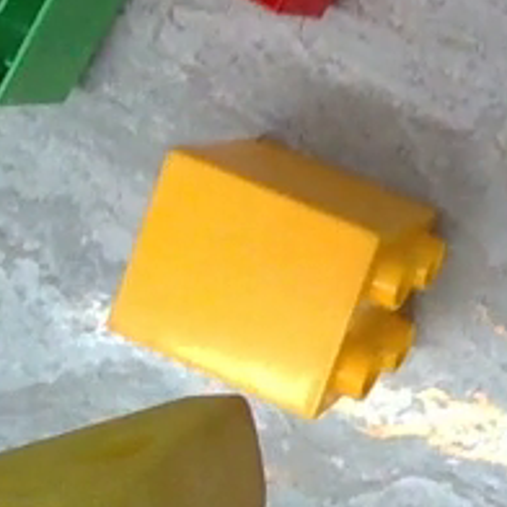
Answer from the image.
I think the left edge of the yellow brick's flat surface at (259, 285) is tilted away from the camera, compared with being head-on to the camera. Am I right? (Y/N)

Y

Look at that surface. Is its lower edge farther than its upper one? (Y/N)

Y

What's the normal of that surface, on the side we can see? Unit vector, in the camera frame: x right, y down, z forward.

[-0.42, 0.13, -0.90]

